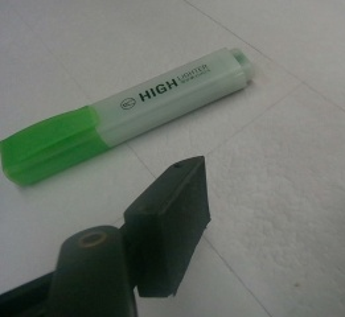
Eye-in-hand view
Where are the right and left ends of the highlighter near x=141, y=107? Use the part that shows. x=249, y=60 and x=1, y=169
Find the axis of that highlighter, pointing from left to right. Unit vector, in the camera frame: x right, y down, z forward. [0.88, -0.48, -0.03]
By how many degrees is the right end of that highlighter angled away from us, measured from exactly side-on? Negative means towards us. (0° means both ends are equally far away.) -2
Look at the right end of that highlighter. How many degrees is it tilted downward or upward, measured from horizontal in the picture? up by 24 degrees
